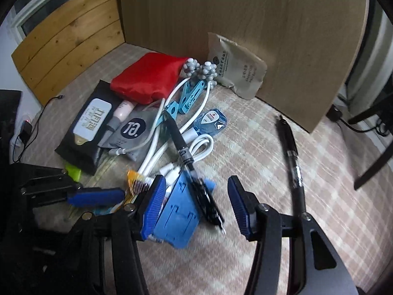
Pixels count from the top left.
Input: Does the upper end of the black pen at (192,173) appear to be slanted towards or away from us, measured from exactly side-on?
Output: Away
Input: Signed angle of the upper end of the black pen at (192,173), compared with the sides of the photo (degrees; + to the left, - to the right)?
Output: 24
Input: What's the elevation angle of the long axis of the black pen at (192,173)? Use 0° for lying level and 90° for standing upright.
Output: 8°
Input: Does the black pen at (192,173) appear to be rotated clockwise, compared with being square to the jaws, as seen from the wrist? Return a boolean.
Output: False
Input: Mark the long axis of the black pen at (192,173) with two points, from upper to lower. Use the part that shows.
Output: (165,110) and (221,235)
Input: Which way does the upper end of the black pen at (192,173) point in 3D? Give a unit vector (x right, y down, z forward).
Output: [-0.40, -0.86, 0.33]
